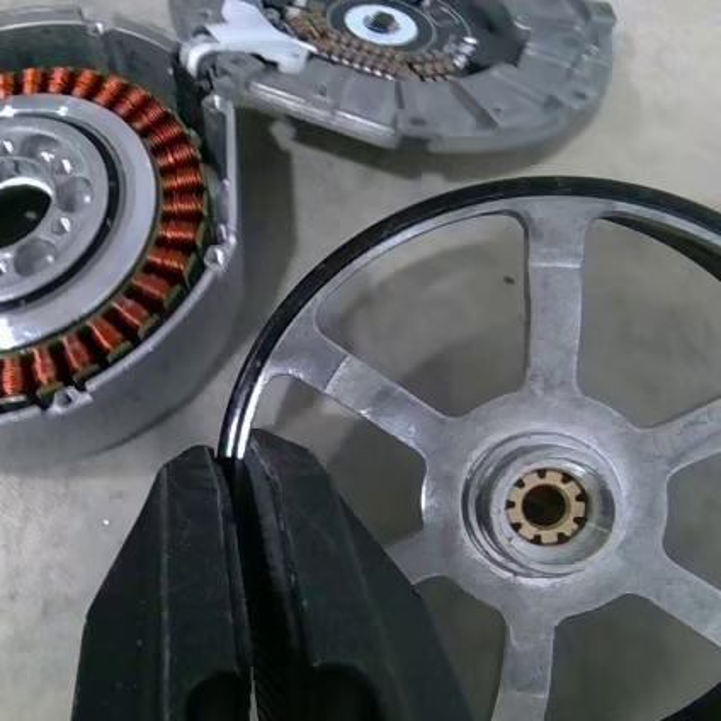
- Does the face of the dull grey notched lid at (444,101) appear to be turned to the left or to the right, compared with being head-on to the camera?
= To the right.
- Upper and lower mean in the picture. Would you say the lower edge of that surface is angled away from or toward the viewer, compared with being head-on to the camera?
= Toward the viewer.
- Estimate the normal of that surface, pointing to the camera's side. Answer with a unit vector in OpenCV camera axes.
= (0.27, -0.62, -0.73)
